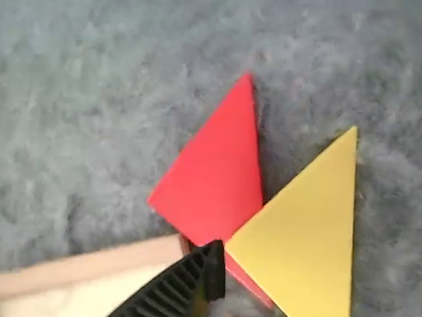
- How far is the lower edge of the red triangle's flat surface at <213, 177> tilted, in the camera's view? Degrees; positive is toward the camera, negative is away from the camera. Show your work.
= Normal (right, down, forward): [-0.32, -0.11, -0.94]
Result: 4
